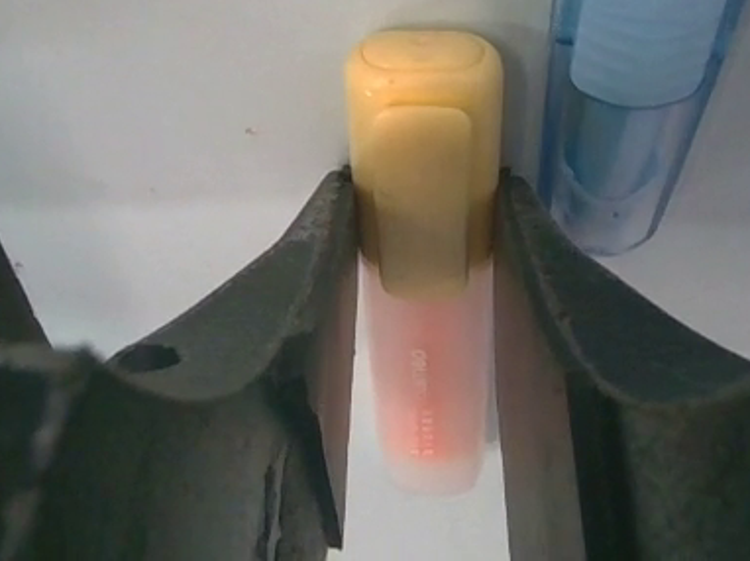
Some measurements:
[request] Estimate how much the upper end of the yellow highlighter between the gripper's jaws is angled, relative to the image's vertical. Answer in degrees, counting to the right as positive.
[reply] -1
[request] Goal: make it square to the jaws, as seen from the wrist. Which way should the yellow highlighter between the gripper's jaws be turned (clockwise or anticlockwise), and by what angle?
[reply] Turn it clockwise by 1 degree.
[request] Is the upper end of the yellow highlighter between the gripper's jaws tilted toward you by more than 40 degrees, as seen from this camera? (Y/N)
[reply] Y
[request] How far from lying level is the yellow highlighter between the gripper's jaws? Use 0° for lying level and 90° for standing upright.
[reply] 2 degrees.
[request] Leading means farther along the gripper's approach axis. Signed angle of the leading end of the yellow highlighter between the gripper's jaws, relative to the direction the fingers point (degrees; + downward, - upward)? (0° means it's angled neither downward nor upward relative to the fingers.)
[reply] -73
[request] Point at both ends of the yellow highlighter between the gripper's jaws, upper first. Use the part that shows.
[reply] [425, 31] and [432, 493]
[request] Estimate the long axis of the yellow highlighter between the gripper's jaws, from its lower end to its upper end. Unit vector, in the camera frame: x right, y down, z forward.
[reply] (-0.05, -0.68, -0.73)
